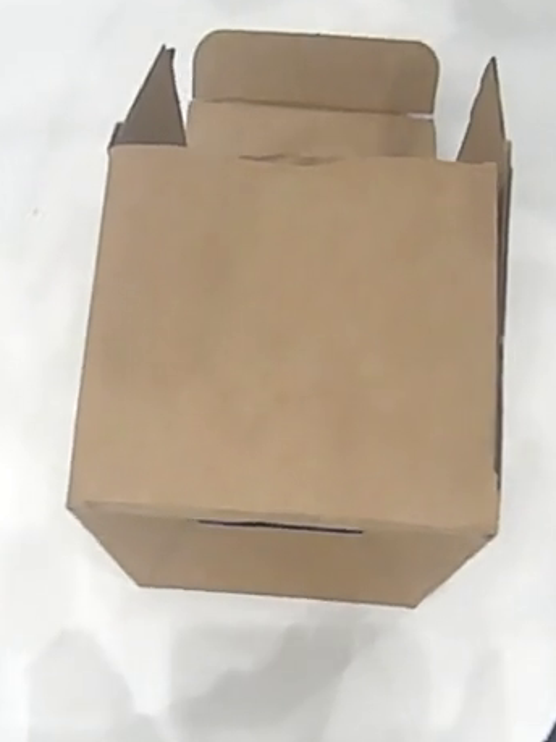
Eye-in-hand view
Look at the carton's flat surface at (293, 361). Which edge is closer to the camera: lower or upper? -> Lower.
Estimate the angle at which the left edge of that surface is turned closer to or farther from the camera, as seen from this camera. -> Closer by 3 degrees.
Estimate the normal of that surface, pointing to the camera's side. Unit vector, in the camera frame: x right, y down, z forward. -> x=0.02, y=-0.43, z=-0.90
